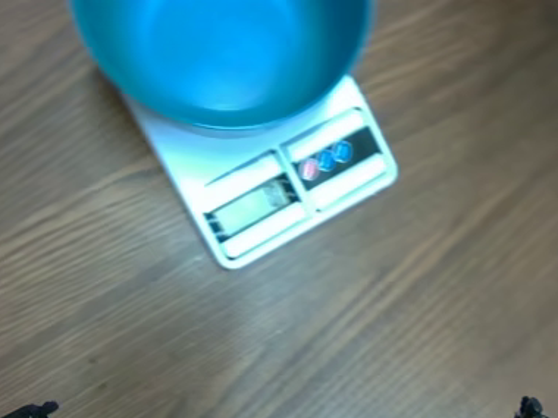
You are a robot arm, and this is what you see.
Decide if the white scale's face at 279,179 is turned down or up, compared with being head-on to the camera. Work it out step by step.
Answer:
Normal (right, down, forward): [0.19, -0.09, -0.98]
Result: up
